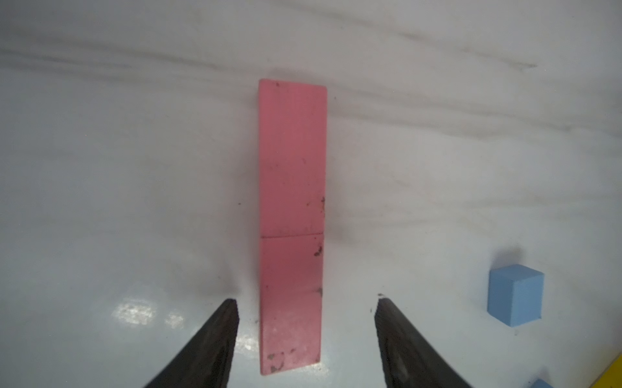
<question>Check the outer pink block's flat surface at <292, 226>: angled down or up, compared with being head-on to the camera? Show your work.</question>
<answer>Normal (right, down, forward): x=0.29, y=0.14, z=-0.95
Result: down</answer>
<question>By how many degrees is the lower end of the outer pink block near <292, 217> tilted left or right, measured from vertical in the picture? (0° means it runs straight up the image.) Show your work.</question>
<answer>Ends: lower <290, 373>; upper <294, 81>
Result: left by 1 degree</answer>
